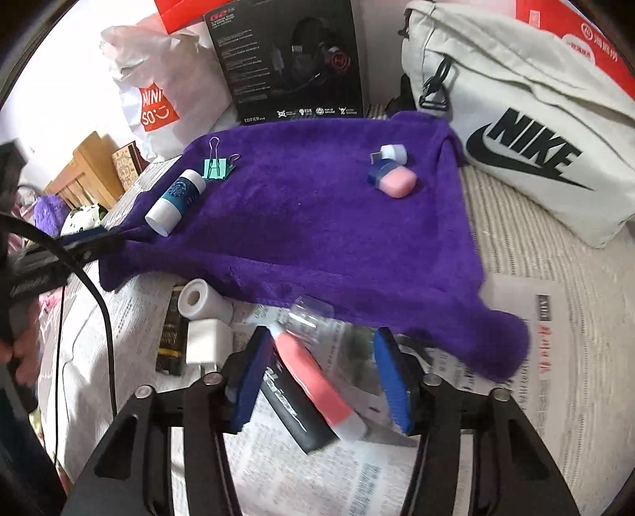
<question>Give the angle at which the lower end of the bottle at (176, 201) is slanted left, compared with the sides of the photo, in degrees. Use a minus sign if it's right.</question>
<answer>40</answer>
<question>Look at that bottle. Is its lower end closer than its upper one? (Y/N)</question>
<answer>Y</answer>
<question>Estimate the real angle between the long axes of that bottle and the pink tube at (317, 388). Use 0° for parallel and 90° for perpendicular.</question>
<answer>58°</answer>
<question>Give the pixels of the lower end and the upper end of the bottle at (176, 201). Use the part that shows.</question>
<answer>(154, 230) and (200, 174)</answer>
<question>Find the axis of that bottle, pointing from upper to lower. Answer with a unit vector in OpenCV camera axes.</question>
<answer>(-0.40, 0.80, -0.45)</answer>
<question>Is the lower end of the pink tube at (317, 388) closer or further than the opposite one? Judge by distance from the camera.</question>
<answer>closer</answer>
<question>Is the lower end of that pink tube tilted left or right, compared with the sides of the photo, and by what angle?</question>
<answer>36° right</answer>
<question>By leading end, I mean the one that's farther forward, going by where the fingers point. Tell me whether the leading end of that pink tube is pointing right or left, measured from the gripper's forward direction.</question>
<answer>left</answer>
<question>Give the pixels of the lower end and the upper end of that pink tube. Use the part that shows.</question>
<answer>(358, 441) and (279, 331)</answer>
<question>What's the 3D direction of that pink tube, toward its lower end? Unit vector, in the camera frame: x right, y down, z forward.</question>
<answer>(0.55, 0.63, -0.55)</answer>
